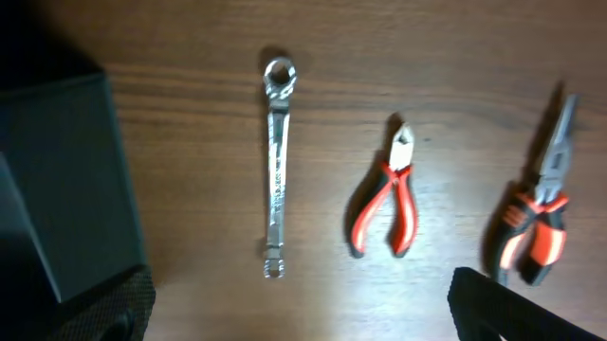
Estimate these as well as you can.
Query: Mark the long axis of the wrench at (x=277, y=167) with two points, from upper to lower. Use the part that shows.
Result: (x=280, y=57) and (x=274, y=278)
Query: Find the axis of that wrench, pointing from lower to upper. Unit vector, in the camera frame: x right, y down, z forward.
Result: (0.06, -0.87, -0.48)
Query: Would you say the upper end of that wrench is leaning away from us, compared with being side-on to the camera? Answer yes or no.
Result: no
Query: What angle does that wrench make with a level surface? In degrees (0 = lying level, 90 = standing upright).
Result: 4°
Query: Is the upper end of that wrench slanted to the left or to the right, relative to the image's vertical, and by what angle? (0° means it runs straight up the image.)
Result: right by 1°
